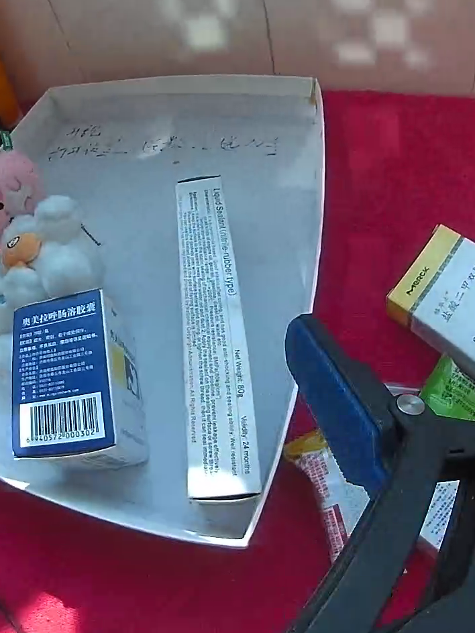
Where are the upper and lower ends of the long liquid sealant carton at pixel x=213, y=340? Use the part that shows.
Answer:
x=192, y=178 and x=226, y=501
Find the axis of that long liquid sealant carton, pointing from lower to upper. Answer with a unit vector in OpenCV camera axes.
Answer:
x=-0.14, y=-0.89, z=0.44
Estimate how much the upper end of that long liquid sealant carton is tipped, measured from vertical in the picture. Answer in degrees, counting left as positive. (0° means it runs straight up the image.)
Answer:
6
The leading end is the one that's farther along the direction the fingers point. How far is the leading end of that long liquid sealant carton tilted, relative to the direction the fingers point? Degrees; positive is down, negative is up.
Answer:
-33
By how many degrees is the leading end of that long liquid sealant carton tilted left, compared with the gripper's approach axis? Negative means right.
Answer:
0
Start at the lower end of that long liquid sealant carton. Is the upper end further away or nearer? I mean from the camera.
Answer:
further away
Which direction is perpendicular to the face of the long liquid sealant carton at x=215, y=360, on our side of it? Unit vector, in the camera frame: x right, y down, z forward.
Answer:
x=-0.05, y=-0.44, z=-0.90
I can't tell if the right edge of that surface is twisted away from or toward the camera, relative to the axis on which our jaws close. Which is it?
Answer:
toward the camera
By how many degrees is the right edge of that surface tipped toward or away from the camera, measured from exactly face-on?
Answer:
5° toward the camera
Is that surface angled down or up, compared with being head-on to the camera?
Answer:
up
